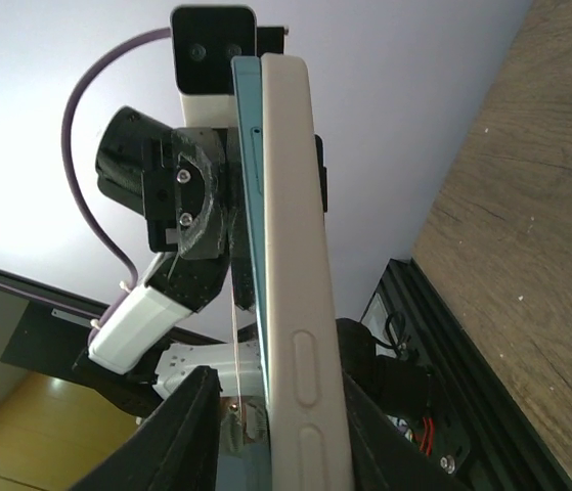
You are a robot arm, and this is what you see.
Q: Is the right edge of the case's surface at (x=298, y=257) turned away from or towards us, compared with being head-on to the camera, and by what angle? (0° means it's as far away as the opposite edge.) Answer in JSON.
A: {"direction": "away", "degrees": 8}
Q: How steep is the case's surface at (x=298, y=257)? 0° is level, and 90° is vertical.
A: 83°.
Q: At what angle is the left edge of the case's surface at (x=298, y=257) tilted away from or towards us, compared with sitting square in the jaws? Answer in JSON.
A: {"direction": "towards", "degrees": 3}
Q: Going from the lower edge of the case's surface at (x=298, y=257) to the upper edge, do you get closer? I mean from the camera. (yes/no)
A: No.
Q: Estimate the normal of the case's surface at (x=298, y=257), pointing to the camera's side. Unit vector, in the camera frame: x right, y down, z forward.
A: (0.10, -0.46, -0.88)
